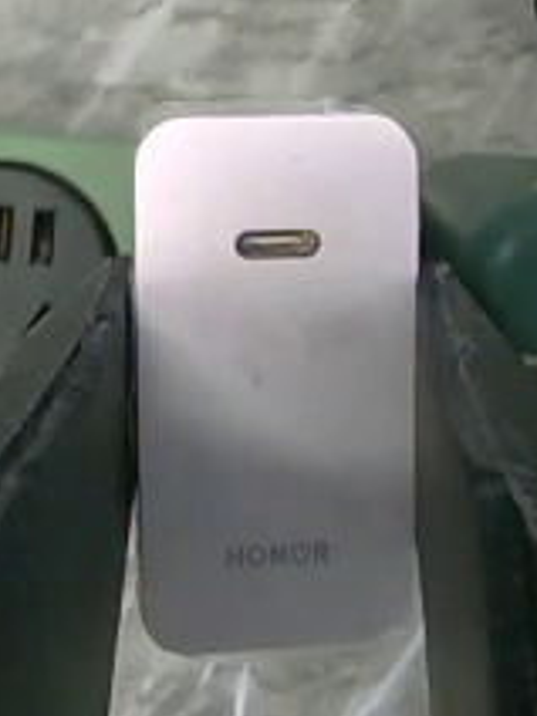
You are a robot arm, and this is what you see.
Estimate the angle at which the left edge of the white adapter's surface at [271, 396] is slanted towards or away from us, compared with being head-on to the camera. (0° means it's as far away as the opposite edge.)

Towards us by 2 degrees.

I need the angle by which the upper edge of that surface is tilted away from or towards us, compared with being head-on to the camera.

Towards us by 14 degrees.

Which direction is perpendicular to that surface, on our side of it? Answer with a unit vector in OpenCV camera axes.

[0.04, 0.22, -0.98]

